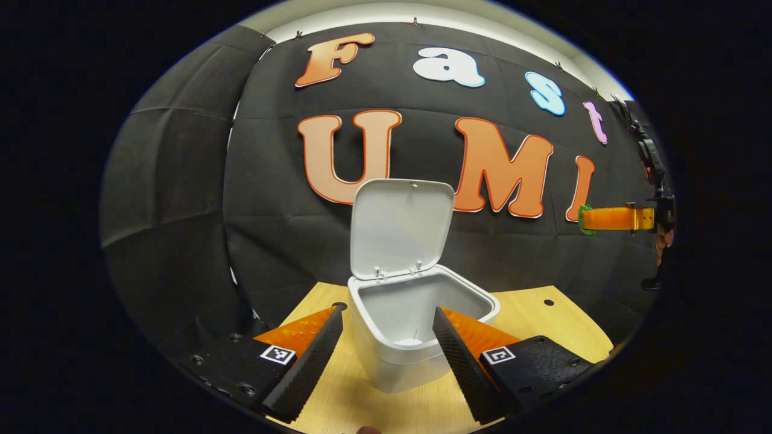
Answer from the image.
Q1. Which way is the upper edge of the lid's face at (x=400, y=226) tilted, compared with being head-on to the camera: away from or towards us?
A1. towards

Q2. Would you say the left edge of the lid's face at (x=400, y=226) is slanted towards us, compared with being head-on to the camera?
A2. yes

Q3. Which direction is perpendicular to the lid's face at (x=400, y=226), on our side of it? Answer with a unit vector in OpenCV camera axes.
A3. [0.40, 0.32, -0.86]

